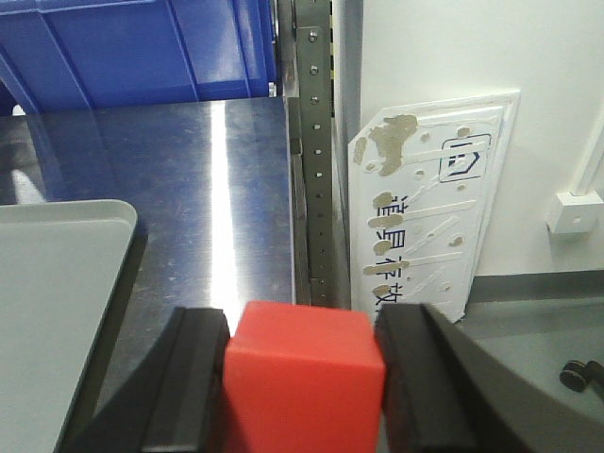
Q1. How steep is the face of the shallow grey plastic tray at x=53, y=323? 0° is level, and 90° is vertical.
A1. 2 deg

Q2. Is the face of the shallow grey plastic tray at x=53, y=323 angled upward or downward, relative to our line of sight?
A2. up

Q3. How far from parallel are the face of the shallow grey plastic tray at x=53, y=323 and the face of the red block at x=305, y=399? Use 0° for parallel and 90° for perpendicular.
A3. 60 deg

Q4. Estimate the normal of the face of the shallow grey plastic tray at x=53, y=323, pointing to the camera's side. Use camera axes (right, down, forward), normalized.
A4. x=-0.06, y=-0.71, z=-0.70

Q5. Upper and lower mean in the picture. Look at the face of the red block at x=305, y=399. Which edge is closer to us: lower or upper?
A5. upper

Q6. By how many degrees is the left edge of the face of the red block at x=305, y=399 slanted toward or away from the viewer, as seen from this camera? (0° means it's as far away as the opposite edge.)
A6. toward by 1 deg

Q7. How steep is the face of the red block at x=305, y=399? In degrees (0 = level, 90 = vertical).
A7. 61 deg

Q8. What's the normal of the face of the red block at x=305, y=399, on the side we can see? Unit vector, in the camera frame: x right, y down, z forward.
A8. x=0.01, y=0.25, z=-0.97

